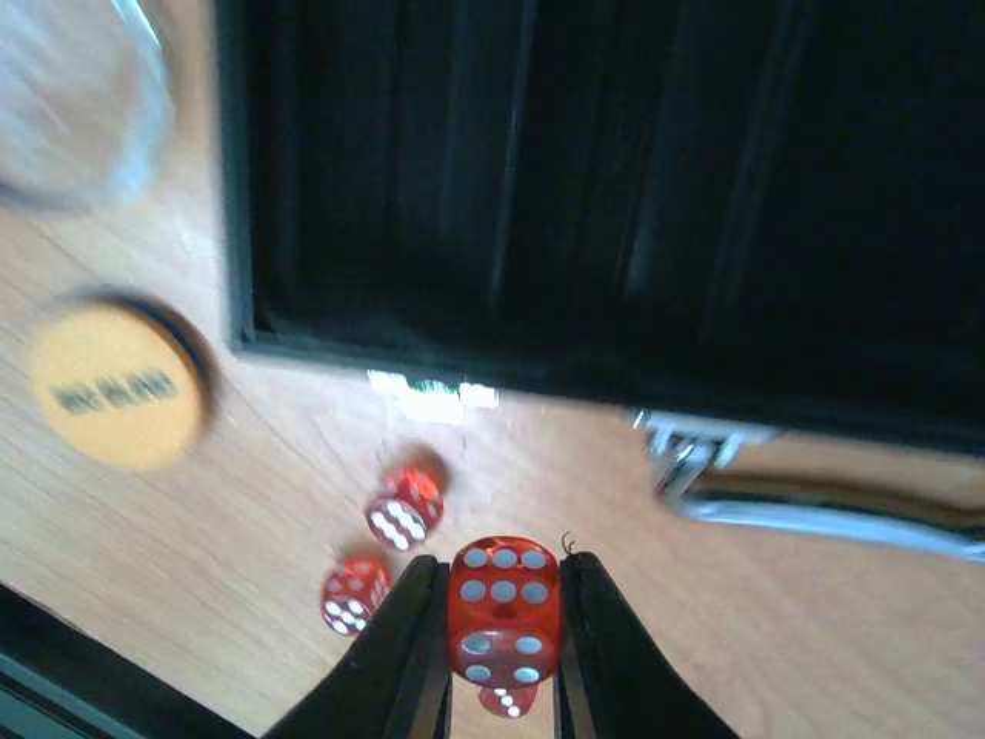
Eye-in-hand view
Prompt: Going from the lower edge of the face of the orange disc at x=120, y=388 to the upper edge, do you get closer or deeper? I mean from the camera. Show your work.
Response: Normal (right, down, forward): (-0.06, 0.38, -0.92)
Result: Closer

